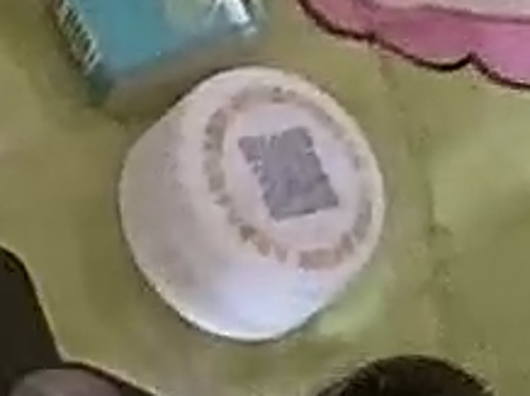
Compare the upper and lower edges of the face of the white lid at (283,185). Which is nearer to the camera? The lower edge.
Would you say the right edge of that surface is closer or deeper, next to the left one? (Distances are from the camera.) Deeper.
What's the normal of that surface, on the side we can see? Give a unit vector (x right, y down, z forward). x=0.48, y=-0.42, z=-0.77
